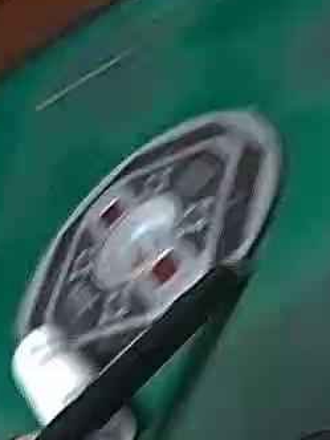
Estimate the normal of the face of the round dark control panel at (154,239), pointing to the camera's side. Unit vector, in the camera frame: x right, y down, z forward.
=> (-0.62, -0.63, -0.47)
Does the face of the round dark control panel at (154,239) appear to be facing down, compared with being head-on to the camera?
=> no
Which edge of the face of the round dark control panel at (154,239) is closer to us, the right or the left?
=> the right edge
